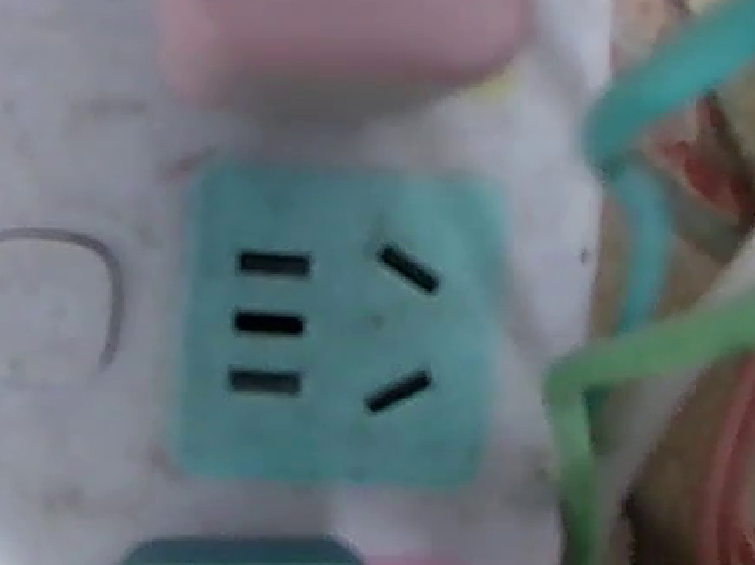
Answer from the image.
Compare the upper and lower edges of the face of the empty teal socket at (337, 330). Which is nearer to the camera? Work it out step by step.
Normal (right, down, forward): x=0.17, y=0.12, z=-0.98
Result: The upper edge
